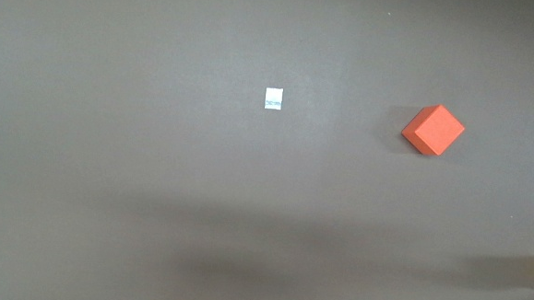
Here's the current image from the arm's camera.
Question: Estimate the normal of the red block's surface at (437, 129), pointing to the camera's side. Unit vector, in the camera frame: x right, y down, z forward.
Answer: [0.01, 0.03, -1.00]

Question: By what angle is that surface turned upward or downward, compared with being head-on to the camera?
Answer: 0°.

